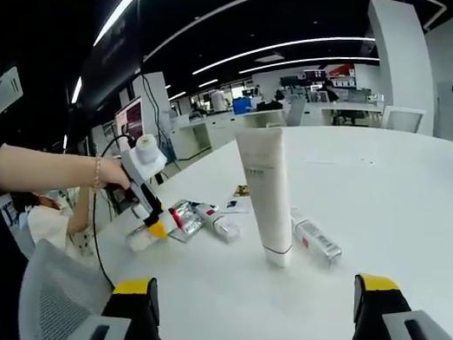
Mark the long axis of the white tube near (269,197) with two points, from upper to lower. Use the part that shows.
(255,128) and (281,267)
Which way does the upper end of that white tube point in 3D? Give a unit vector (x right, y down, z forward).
[-0.25, -0.93, -0.26]
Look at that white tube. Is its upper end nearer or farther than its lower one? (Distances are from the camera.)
nearer
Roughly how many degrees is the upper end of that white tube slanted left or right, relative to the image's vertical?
left by 11 degrees
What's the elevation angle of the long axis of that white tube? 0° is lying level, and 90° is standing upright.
85 degrees
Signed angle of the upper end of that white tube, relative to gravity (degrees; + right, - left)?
-1
